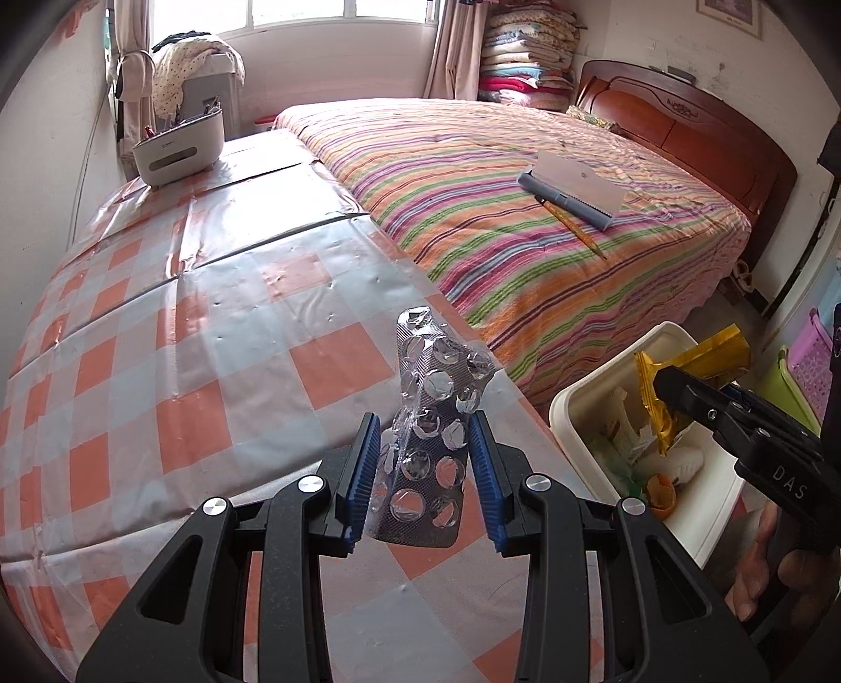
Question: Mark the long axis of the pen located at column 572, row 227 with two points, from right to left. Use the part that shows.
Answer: column 607, row 260 and column 536, row 196

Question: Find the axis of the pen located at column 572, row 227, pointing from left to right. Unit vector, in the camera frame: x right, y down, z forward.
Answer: (0.43, 0.76, -0.50)

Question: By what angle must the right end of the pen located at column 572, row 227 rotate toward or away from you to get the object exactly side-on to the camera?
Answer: Turn it 29° away from me.

